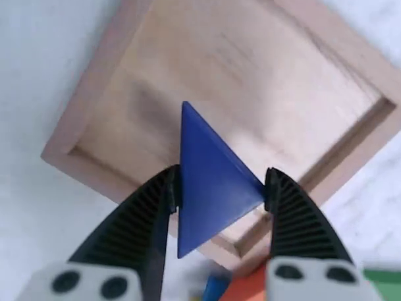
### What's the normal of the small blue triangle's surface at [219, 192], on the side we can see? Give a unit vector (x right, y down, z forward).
(-0.10, 0.29, -0.95)

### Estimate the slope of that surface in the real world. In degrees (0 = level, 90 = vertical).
10 deg

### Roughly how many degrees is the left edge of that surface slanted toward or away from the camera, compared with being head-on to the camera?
away from the camera by 3 deg

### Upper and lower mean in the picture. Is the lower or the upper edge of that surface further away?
the lower edge

